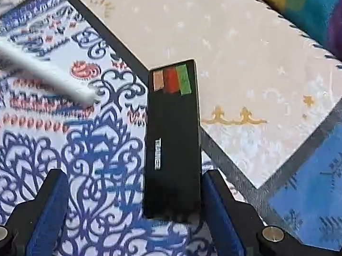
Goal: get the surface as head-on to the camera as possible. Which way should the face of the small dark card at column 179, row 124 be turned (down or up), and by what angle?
turn it 28° down

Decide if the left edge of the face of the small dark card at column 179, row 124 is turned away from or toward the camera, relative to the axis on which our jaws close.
away

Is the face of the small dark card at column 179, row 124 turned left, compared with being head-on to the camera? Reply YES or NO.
YES

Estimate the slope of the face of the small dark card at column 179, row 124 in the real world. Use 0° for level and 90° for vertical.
11°

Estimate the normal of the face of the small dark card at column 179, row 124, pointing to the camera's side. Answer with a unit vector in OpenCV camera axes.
(-0.17, -0.45, -0.88)

